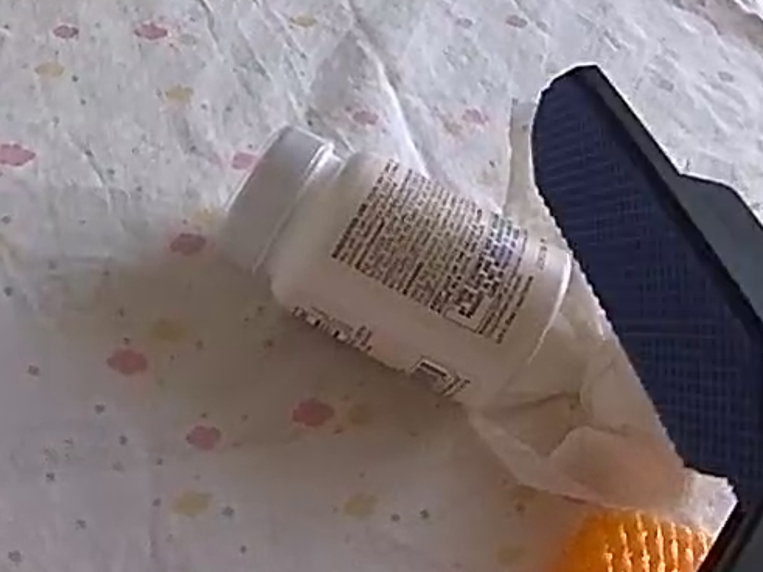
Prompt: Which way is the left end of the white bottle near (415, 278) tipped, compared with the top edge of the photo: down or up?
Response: up

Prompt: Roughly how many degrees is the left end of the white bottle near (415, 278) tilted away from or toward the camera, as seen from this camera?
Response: 3° toward the camera

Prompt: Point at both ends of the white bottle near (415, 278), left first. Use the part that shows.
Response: (248, 176) and (583, 374)

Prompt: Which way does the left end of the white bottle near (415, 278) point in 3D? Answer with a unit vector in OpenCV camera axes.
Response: x=-0.84, y=-0.54, z=-0.02

